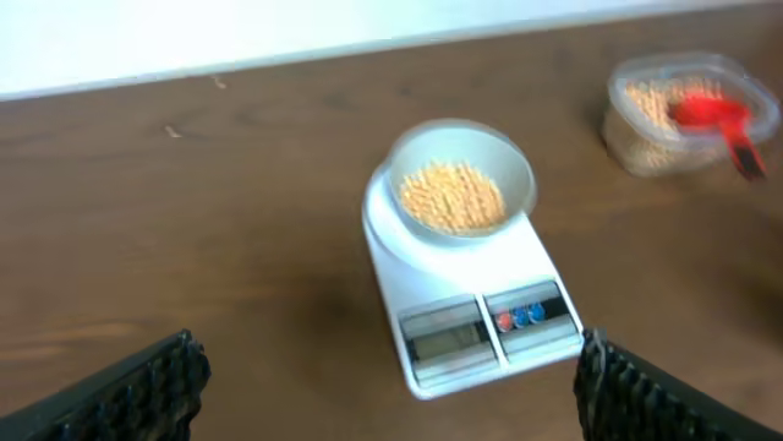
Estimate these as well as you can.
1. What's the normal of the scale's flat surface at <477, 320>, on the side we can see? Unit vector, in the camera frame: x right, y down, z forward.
(0.09, -0.47, -0.88)
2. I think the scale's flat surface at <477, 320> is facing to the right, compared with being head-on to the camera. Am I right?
Yes.
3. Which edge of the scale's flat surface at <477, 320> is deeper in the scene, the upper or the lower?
Upper.
